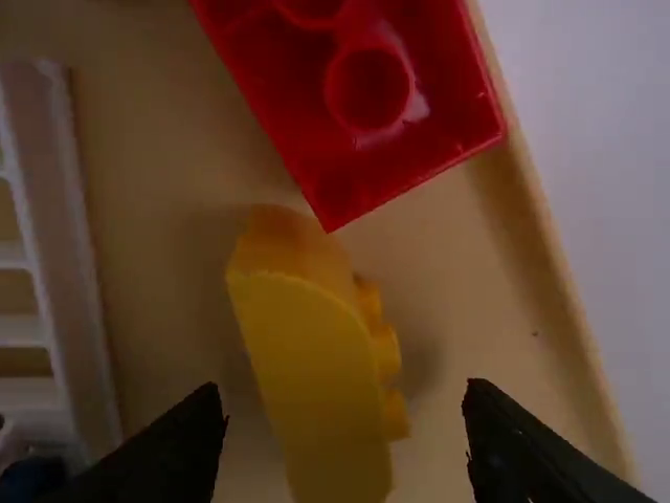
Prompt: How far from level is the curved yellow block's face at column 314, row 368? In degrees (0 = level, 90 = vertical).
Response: 4 deg

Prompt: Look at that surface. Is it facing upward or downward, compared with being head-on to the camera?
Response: down

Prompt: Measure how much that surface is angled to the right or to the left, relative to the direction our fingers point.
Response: 5 deg right

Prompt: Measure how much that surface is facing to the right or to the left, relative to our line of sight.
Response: 2 deg right

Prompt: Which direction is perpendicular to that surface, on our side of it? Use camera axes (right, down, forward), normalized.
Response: [0.06, 0.42, -0.91]

